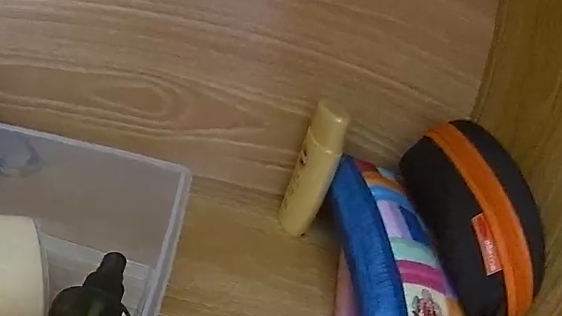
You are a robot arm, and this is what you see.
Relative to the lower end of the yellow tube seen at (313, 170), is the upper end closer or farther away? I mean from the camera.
closer
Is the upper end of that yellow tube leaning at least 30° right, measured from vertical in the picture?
no
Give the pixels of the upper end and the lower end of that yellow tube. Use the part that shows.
(334, 105) and (288, 234)
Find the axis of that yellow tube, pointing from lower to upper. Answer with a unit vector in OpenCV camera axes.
(0.30, -0.86, -0.42)
